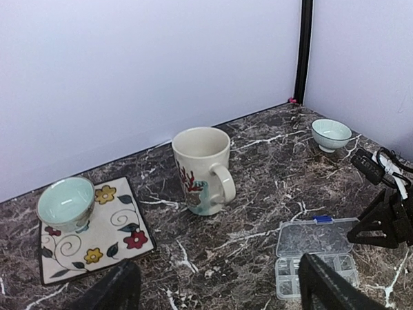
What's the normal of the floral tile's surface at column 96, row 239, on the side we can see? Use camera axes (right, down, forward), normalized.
(-0.05, -0.82, -0.57)
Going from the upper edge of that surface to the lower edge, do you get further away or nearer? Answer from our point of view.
Nearer
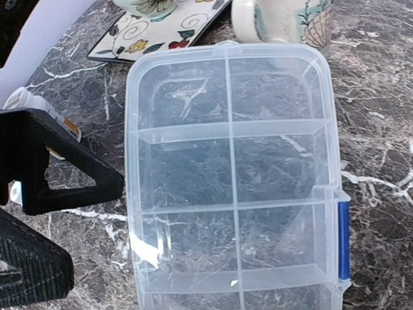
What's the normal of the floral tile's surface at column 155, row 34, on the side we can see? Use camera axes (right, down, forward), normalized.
(-0.32, -0.46, -0.83)
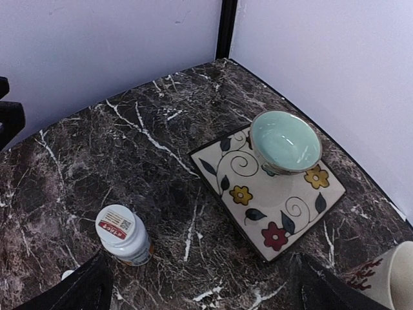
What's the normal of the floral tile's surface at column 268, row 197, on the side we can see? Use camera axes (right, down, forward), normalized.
(0.10, -0.60, -0.80)
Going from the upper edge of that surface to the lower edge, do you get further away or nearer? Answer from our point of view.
Nearer
